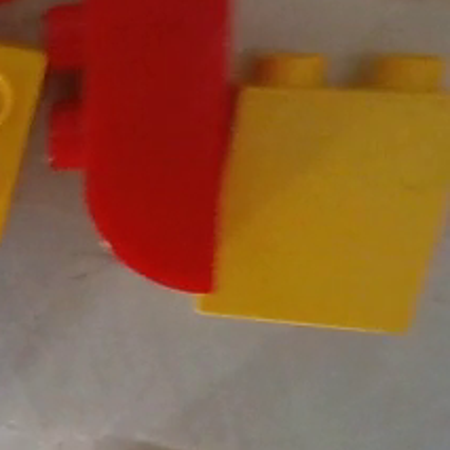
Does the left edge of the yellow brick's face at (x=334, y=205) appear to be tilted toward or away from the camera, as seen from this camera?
toward
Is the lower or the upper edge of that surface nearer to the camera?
upper
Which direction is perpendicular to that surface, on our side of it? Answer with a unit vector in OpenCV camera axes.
x=0.18, y=0.25, z=-0.95
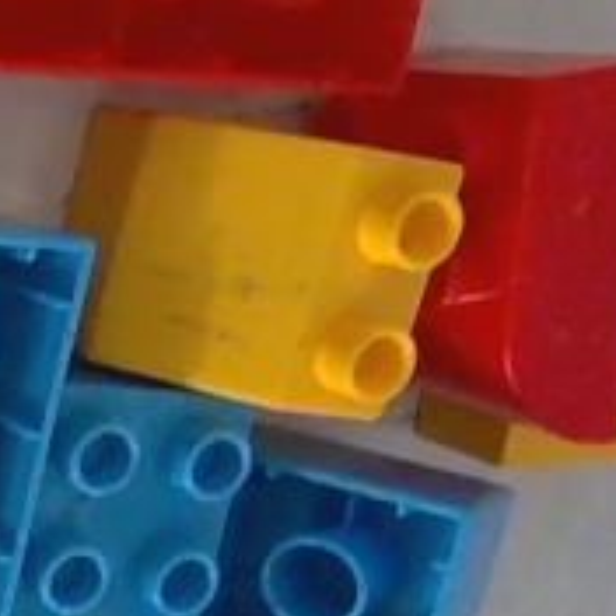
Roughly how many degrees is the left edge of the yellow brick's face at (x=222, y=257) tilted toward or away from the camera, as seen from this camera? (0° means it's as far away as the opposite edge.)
9° away
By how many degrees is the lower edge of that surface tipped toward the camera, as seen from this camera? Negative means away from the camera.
-1
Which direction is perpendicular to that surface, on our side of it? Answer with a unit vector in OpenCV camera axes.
x=-0.11, y=0.05, z=-0.99
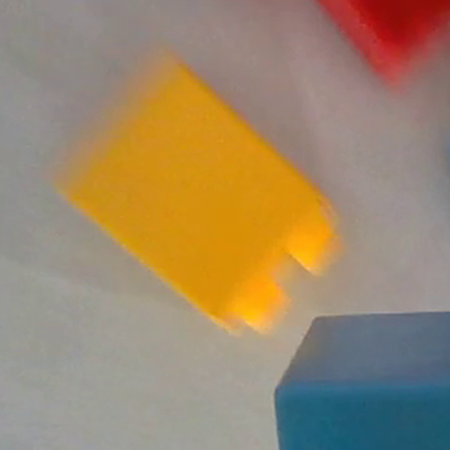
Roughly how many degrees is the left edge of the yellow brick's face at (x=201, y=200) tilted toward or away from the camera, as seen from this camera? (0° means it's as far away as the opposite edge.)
8° away
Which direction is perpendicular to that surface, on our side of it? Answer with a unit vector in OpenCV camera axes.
x=-0.11, y=-0.03, z=-0.99
